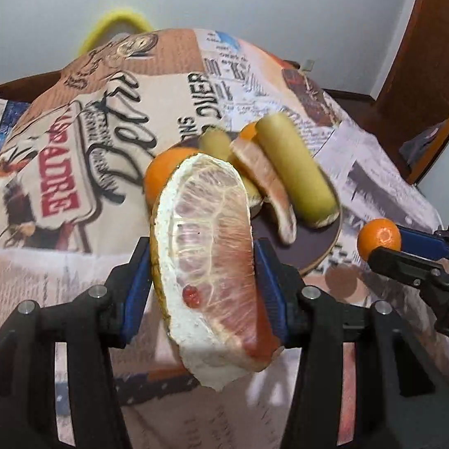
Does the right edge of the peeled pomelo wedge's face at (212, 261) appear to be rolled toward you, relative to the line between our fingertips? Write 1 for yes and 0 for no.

0

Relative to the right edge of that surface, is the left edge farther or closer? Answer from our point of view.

Closer

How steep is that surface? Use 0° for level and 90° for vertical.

15°

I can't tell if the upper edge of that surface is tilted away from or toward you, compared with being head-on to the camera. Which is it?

Away

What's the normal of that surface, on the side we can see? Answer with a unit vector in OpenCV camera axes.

x=0.37, y=-0.36, z=-0.85

